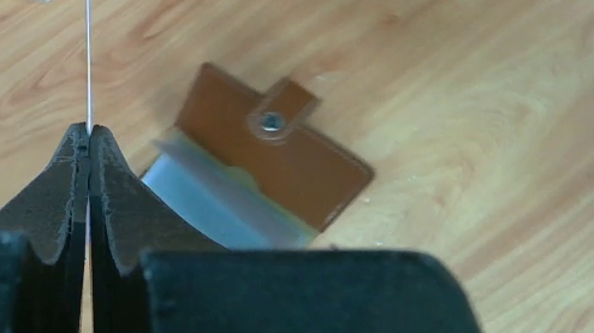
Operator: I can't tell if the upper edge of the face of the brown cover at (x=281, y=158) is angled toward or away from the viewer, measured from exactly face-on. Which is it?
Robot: Toward the viewer
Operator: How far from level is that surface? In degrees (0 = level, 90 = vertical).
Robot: 52 deg
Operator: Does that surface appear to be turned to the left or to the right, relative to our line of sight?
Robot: To the left
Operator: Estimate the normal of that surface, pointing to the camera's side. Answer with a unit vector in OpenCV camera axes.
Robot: [-0.40, 0.44, -0.81]
